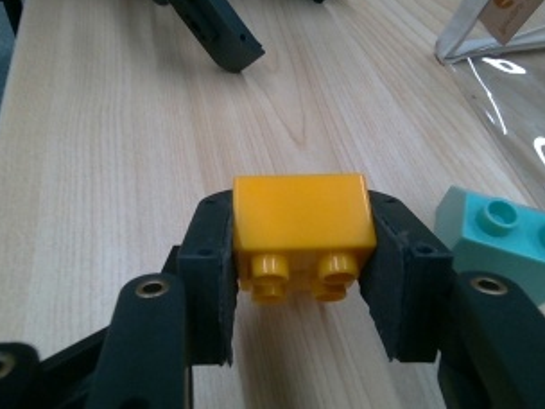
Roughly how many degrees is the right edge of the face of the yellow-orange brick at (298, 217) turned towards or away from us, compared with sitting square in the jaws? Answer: towards by 2 degrees
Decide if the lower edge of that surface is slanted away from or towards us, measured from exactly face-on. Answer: towards
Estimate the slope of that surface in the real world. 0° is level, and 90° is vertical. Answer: 5 degrees
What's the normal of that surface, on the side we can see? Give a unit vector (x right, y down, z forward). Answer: (-0.01, -0.49, -0.87)
